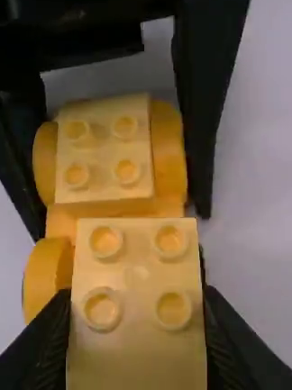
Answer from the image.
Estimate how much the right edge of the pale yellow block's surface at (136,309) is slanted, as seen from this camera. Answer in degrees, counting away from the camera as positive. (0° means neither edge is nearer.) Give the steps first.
Normal (right, down, forward): (-0.04, -0.38, -0.93)
Result: -3
